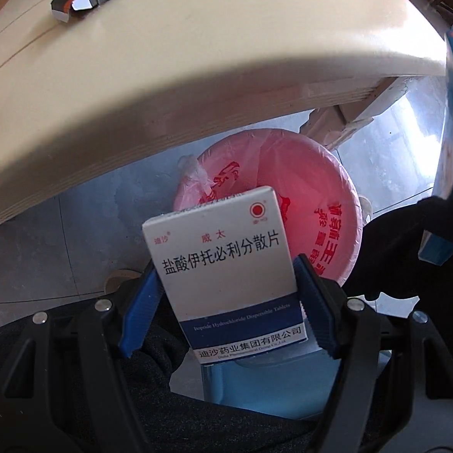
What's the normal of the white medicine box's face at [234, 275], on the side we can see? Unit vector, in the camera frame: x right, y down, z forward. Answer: x=0.01, y=0.18, z=-0.98
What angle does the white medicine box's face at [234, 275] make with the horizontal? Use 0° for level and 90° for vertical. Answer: 12°
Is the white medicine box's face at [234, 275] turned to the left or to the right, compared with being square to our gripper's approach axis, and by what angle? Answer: right by 1°
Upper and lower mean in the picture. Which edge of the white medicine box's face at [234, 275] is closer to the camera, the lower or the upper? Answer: upper
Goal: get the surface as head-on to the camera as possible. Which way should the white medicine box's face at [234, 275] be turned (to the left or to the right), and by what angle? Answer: turn it left by 3°
